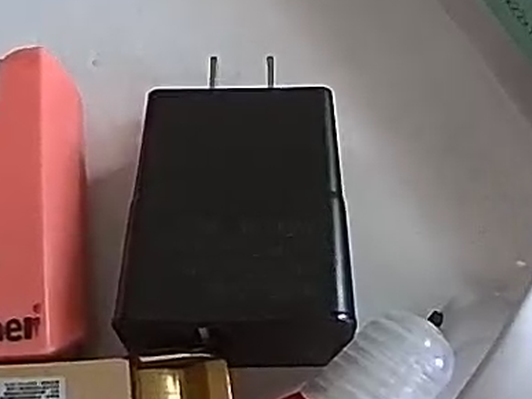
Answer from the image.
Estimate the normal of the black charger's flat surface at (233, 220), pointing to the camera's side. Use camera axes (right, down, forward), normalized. x=-0.02, y=-0.45, z=-0.89
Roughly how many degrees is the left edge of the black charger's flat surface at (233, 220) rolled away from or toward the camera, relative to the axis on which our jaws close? 5 deg away
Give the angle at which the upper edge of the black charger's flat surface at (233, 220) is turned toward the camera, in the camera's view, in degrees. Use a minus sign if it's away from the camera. -25
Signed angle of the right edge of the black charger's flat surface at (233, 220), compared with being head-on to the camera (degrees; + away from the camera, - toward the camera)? -3
